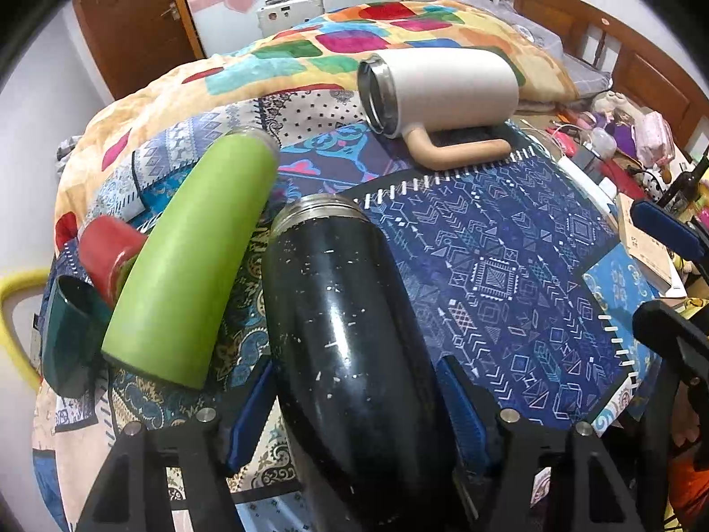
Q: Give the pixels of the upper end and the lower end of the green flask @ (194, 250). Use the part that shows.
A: (262, 133) and (150, 378)
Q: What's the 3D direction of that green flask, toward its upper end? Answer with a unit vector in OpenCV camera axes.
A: (0.15, -0.85, 0.50)
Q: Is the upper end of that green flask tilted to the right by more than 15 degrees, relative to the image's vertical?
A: yes
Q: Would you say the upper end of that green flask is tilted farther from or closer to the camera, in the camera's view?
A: farther from the camera
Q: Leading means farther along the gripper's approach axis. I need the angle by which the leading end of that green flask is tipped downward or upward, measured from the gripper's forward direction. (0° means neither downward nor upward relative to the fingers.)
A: 49 degrees upward
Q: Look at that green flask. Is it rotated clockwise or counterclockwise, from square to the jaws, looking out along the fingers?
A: clockwise
